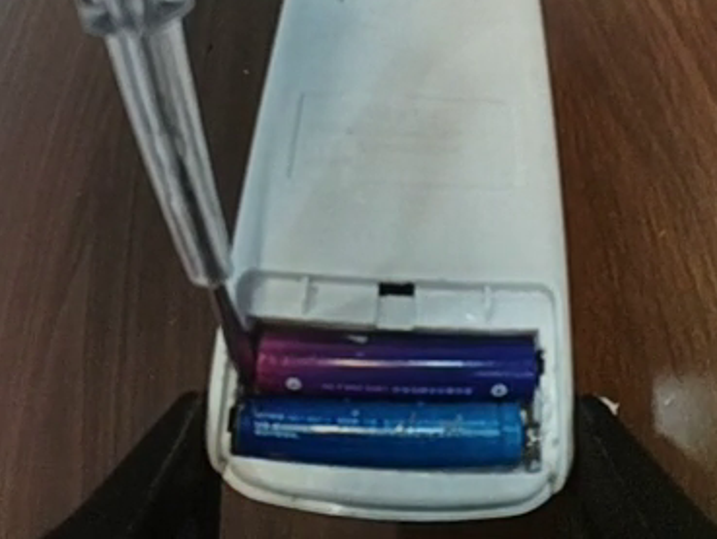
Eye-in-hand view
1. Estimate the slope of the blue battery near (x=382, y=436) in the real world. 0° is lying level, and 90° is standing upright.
29 degrees
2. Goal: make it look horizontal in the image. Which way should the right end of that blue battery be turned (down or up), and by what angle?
turn it up by 2 degrees
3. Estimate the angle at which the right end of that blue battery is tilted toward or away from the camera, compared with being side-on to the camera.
toward by 1 degree
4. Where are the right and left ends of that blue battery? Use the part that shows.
(x=531, y=436) and (x=233, y=426)
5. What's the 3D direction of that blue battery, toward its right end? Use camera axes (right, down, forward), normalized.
(1.00, 0.03, -0.06)
